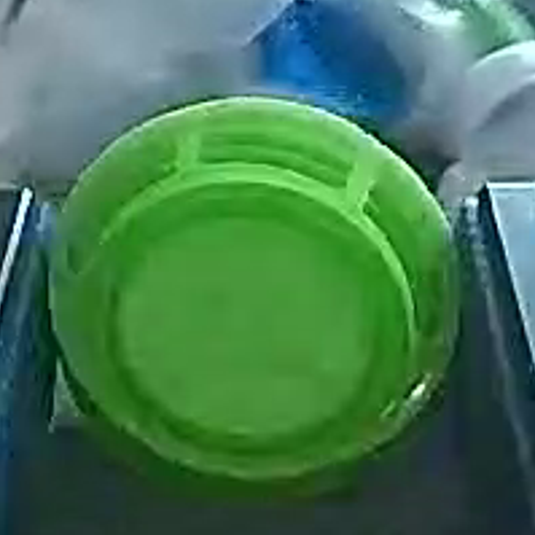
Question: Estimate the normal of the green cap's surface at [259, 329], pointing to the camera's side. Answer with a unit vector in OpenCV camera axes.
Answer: [-0.05, -0.03, -1.00]

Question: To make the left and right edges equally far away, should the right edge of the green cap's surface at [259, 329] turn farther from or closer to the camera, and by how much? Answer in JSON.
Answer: {"turn": "farther", "degrees": 3}

